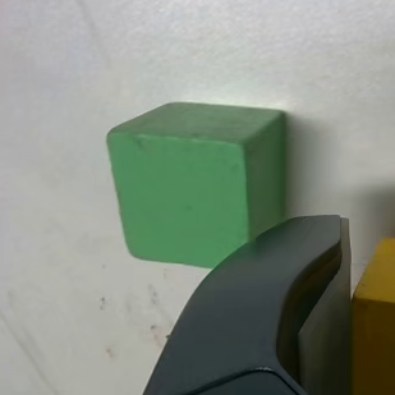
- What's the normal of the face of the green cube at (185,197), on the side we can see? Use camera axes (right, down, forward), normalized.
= [-0.39, 0.36, -0.85]
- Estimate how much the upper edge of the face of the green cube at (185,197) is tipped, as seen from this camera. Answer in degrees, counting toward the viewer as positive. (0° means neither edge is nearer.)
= 23
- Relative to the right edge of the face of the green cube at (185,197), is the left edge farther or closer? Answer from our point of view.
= farther
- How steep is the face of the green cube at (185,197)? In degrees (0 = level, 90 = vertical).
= 1°
